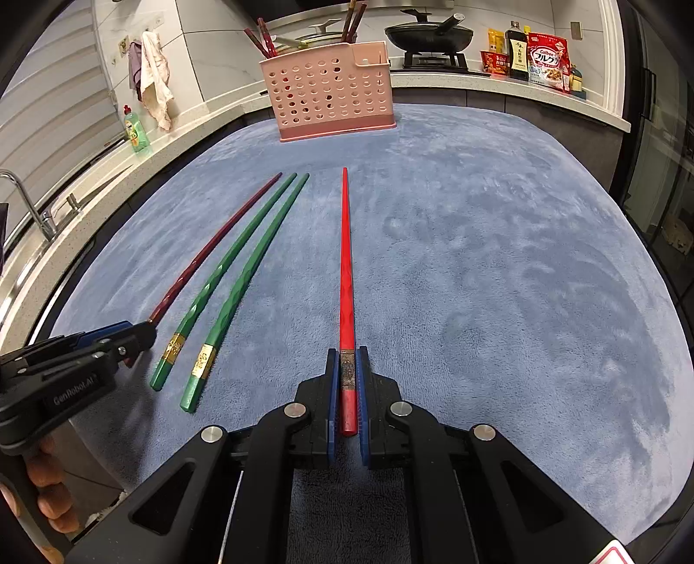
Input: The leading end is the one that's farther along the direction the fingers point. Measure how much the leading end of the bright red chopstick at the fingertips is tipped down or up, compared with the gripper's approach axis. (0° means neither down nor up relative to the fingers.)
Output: 33 degrees up.
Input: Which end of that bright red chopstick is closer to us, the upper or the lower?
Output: Lower.
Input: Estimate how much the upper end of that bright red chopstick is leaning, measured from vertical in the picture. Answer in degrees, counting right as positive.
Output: -1
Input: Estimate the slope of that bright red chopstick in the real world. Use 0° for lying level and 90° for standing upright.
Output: 2 degrees.
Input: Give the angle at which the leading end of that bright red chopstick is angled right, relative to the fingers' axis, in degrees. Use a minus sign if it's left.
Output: -1
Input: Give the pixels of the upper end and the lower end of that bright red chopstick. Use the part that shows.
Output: (x=344, y=168) and (x=349, y=435)
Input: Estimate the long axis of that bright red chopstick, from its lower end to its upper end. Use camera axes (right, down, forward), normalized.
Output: x=-0.01, y=-0.71, z=0.70
